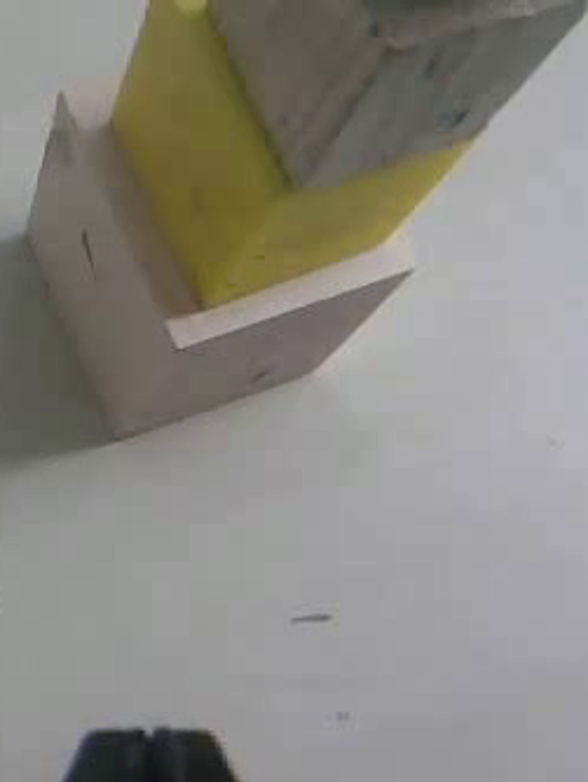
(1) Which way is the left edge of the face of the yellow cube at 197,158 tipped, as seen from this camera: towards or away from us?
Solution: away from us
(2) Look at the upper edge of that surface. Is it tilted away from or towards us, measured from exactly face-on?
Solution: towards us
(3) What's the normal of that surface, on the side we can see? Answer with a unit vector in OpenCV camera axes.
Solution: [-0.80, 0.37, -0.47]
